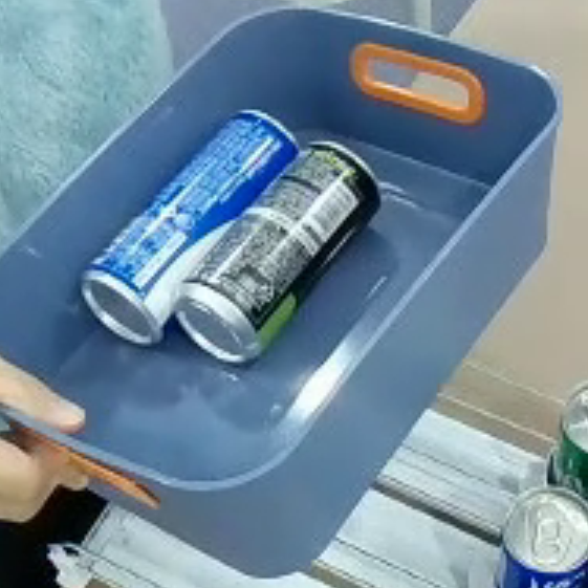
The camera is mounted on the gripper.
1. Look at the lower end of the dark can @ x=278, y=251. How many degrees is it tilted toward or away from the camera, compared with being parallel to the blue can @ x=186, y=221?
0 degrees
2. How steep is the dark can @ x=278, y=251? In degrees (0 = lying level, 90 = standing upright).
1 degree
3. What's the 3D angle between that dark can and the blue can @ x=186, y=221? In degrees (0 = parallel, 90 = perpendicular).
2 degrees
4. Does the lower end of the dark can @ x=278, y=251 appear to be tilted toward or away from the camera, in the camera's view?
Toward
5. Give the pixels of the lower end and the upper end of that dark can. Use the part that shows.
x=198, y=344 and x=360, y=159
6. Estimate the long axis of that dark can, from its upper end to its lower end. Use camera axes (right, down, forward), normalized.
x=-0.58, y=0.70, z=-0.42
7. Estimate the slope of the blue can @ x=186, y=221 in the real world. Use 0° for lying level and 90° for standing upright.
1 degree
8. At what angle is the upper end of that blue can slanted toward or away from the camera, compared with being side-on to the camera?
25 degrees away
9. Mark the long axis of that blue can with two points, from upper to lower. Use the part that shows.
x=274, y=122 and x=101, y=322
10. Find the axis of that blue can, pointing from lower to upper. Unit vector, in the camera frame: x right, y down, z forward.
x=0.56, y=-0.71, z=0.43
